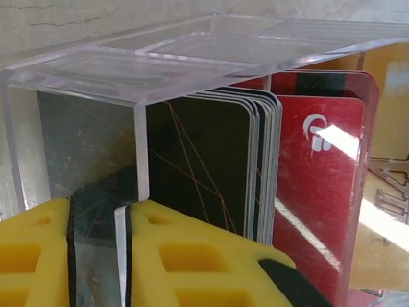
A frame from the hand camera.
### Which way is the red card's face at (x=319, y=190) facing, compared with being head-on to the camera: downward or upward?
Down.

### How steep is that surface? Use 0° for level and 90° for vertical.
49°.

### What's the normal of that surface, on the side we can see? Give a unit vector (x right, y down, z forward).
x=0.00, y=0.44, z=-0.90

